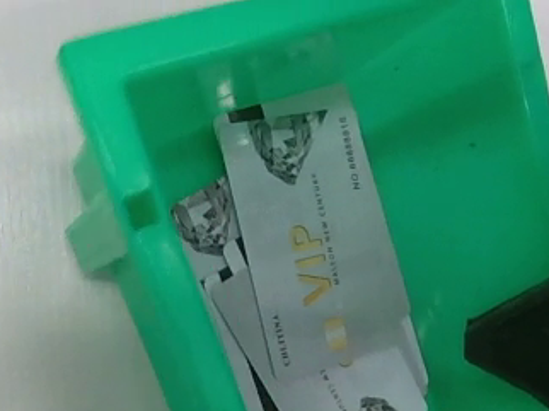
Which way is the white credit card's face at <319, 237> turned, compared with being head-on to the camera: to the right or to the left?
to the right
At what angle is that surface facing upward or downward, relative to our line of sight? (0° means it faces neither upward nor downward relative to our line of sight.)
5 degrees upward
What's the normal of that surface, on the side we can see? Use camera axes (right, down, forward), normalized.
[0.38, -0.13, -0.92]
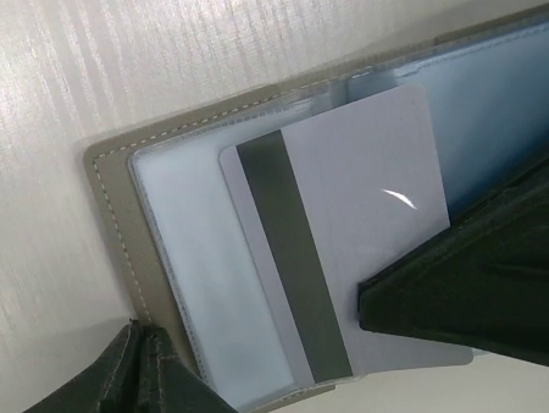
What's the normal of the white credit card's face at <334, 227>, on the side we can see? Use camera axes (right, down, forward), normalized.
[0.13, 0.25, -0.96]
